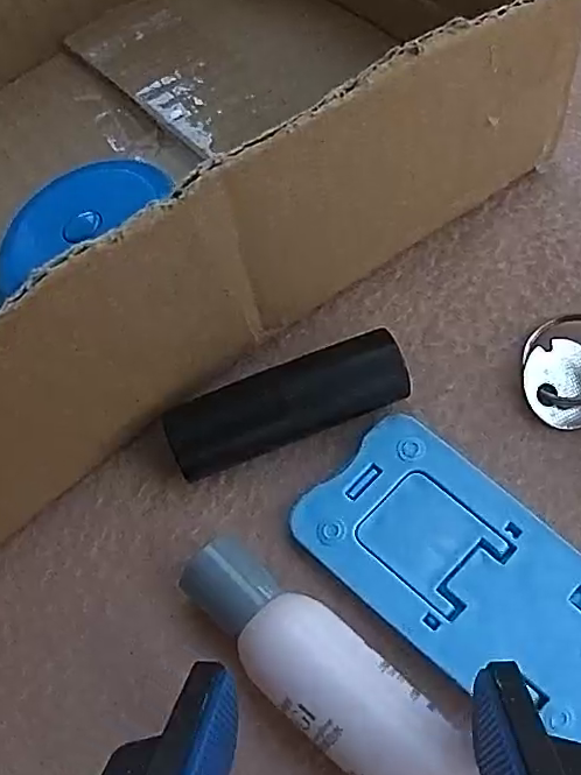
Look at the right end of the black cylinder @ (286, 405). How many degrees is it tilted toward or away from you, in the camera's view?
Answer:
away by 2 degrees
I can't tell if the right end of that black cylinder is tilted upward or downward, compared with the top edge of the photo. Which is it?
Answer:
up
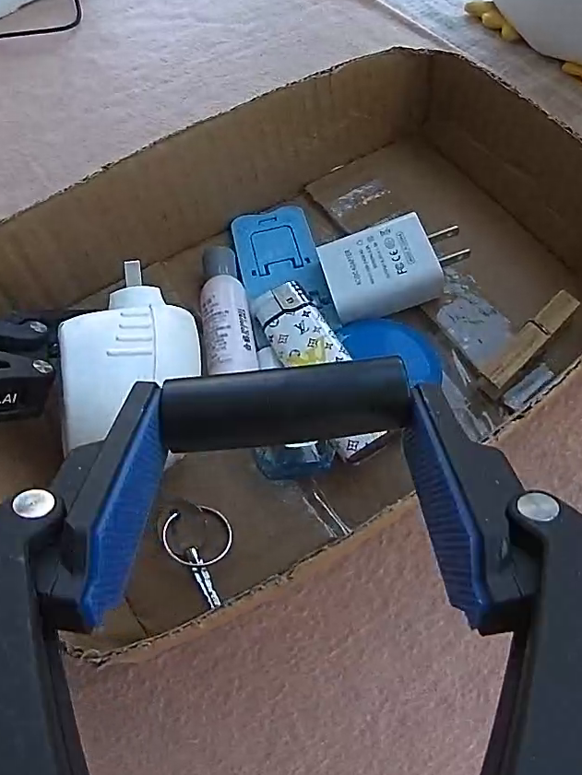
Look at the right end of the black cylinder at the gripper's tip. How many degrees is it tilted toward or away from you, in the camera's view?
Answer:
away by 1 degree
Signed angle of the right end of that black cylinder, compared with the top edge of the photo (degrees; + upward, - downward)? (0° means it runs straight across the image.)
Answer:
7
